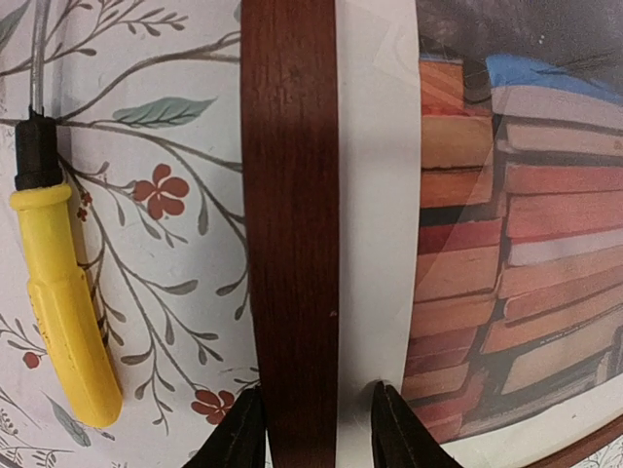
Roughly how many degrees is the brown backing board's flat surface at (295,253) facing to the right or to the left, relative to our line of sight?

right by 4°

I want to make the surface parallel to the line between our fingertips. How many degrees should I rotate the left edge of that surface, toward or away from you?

turn it away from me by 7°

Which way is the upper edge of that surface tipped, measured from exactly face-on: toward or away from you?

toward

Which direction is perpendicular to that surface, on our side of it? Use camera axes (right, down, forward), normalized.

x=0.11, y=0.23, z=-0.97

